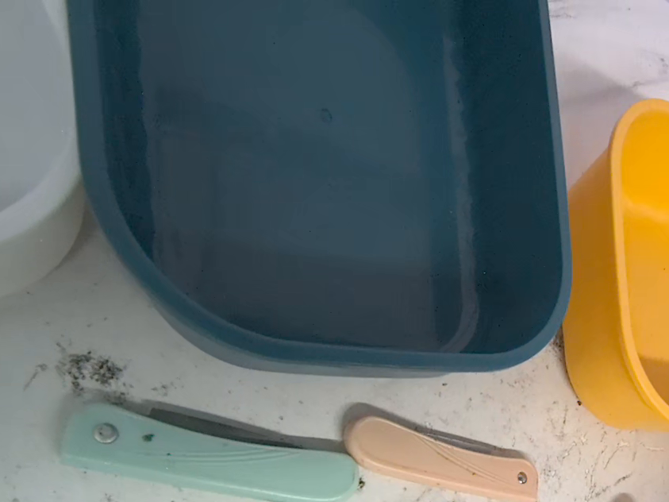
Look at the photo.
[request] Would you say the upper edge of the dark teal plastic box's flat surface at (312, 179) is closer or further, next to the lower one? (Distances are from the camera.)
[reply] further
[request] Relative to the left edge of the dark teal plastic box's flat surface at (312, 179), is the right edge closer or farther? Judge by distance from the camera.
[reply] farther
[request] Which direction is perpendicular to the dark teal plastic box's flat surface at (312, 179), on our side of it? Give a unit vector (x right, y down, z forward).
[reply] x=0.24, y=-0.41, z=-0.88
